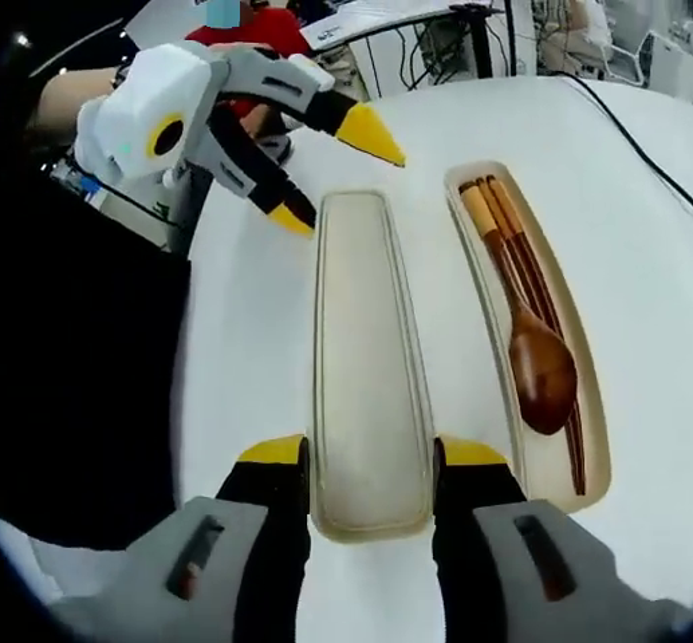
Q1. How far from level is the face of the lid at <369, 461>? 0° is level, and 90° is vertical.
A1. 23°

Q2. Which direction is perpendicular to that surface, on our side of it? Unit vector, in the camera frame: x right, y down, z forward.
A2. [-0.02, -0.54, -0.84]

